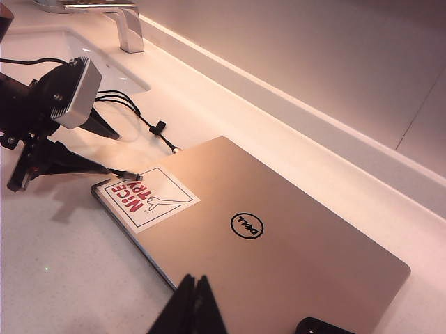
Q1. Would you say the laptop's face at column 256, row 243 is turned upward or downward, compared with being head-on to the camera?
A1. up

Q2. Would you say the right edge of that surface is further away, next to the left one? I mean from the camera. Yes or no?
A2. yes

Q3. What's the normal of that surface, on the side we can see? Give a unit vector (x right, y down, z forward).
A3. (0.15, -0.78, -0.61)

